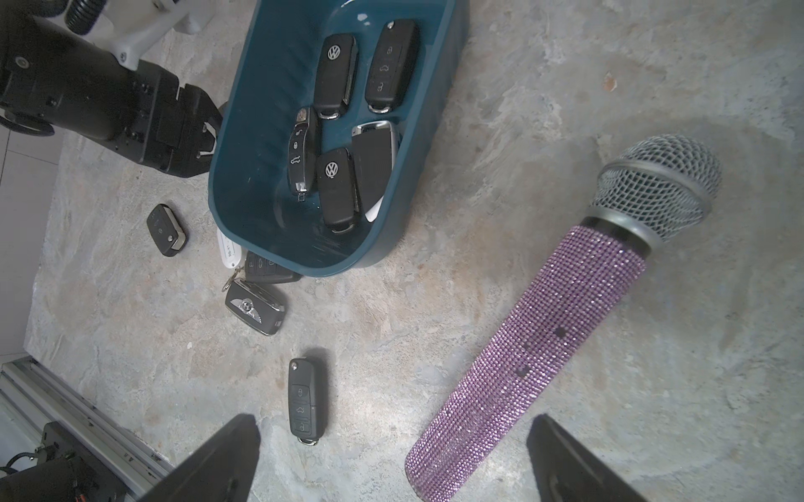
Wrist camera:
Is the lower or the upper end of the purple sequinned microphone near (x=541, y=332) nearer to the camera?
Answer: Upper.
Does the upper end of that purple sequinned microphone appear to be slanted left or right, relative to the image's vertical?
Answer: Right.
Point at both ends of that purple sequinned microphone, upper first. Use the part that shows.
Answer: (x=696, y=141) and (x=413, y=489)
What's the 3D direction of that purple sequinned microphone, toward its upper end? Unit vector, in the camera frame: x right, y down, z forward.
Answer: x=0.55, y=-0.82, z=-0.17
